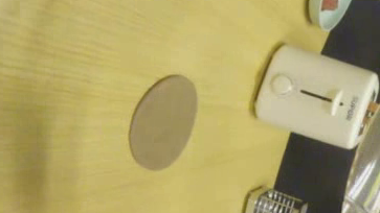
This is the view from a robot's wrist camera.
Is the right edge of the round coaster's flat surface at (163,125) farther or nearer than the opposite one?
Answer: Farther
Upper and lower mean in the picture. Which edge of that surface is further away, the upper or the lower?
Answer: Lower
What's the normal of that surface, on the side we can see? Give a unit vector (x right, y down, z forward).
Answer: (0.79, 0.31, -0.54)
